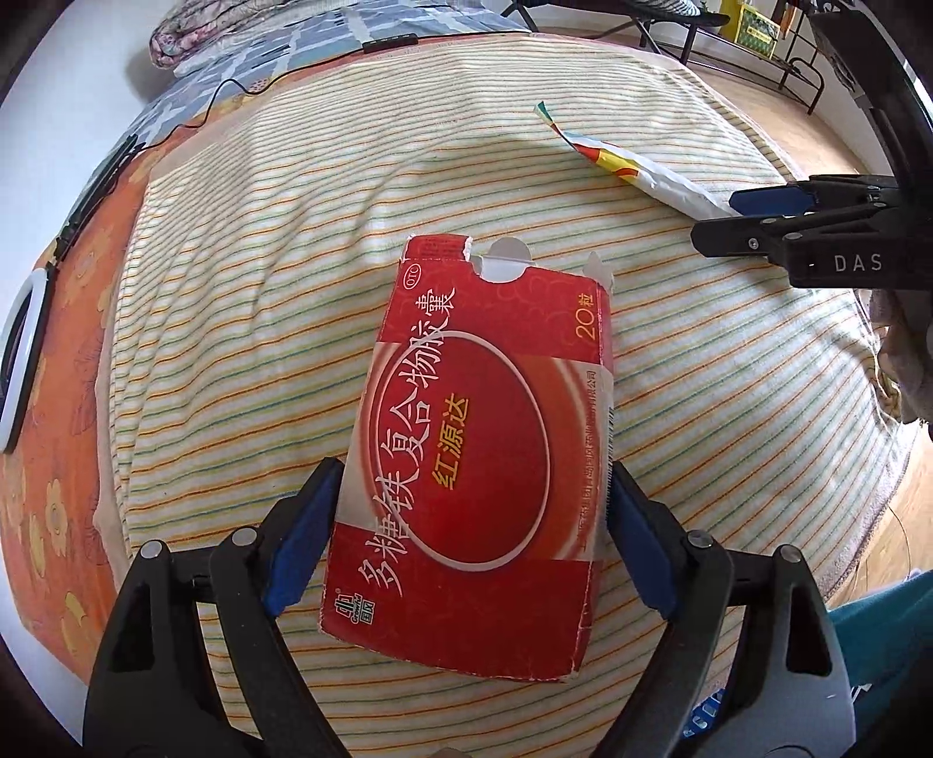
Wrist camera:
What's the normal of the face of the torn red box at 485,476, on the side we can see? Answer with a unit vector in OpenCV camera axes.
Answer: x=-0.05, y=-0.38, z=-0.93
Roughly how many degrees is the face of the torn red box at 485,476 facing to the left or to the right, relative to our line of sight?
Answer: 0 degrees
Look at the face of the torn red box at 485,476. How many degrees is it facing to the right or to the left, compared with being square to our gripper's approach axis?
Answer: 5 degrees to the left
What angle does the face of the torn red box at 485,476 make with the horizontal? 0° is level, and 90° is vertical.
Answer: 5 degrees
